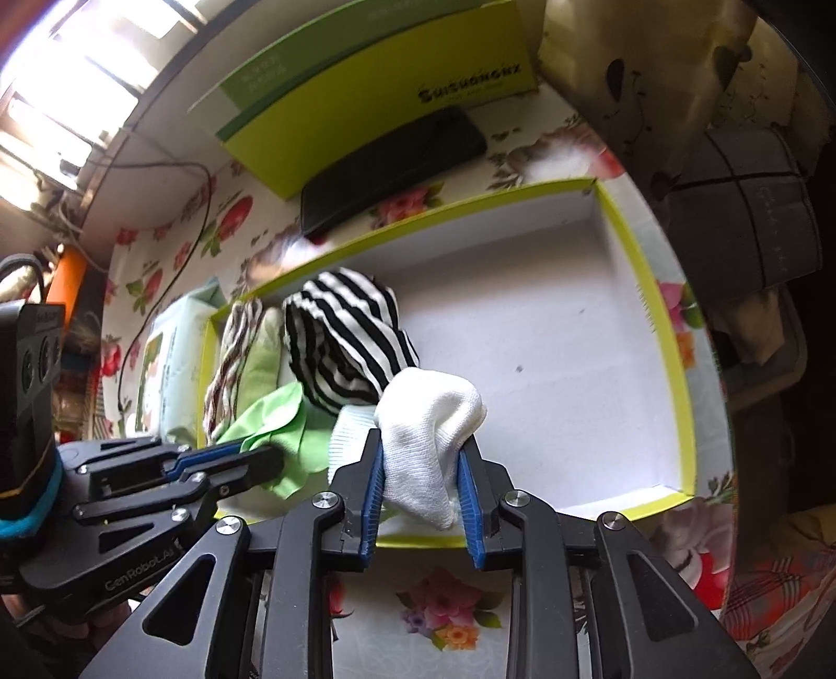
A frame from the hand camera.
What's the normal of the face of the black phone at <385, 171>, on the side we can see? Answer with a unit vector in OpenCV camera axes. [-0.39, -0.28, -0.88]
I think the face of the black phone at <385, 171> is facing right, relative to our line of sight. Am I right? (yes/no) no
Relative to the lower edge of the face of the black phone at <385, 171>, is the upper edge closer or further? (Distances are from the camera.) further
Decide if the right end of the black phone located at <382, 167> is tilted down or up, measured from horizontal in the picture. up
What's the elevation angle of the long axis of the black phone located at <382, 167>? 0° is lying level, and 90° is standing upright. 1°
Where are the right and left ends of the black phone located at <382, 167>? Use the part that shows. <476, 122> and <294, 222>
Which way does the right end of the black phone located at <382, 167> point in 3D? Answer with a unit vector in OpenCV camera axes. [0.88, -0.39, -0.26]
